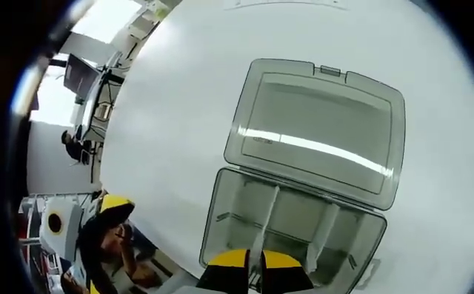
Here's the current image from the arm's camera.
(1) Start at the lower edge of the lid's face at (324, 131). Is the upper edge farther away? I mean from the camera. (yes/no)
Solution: Yes.
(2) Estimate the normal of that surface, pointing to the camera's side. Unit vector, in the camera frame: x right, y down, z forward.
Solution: x=-0.43, y=-0.19, z=-0.88
